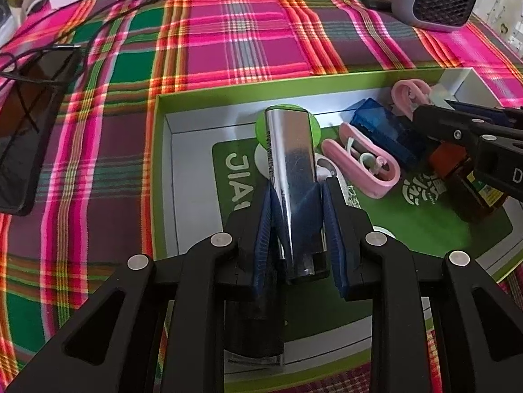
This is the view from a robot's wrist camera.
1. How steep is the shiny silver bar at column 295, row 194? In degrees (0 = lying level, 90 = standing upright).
15 deg
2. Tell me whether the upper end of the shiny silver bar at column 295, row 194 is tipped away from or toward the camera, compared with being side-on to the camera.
Away
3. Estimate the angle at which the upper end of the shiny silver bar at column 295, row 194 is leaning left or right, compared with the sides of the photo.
6 deg left
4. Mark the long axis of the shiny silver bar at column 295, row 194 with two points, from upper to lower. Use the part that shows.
column 286, row 106 and column 305, row 280
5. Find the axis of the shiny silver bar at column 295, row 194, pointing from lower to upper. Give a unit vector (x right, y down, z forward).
x=-0.07, y=-0.99, z=0.15
